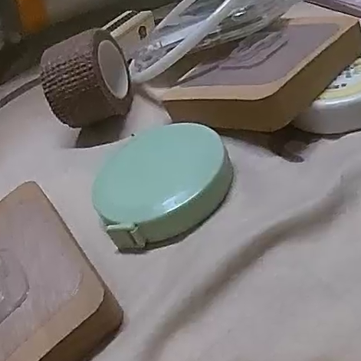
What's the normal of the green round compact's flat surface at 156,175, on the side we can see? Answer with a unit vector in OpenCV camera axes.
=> [-0.31, -0.67, -0.67]
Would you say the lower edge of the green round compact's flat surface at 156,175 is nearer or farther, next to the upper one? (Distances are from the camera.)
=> Nearer
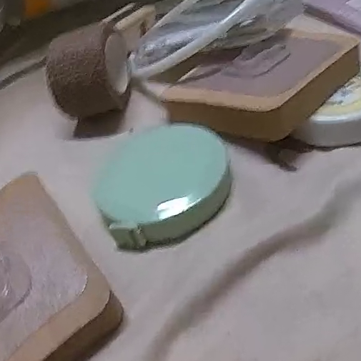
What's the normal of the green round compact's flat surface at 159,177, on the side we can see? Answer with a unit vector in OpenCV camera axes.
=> [-0.19, -0.65, -0.73]
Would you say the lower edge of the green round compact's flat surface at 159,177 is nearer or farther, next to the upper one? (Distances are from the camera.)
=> Nearer
